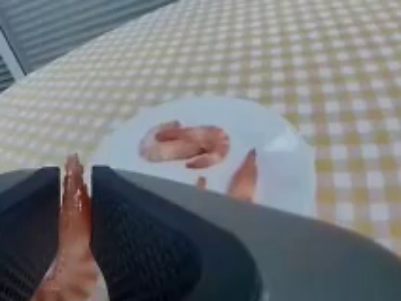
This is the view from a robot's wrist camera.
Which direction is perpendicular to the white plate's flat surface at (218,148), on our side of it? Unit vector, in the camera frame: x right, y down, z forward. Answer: [-0.17, -0.61, -0.78]
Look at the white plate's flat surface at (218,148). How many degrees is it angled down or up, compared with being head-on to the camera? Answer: 38 degrees up
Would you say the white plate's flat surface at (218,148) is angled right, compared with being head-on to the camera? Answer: No
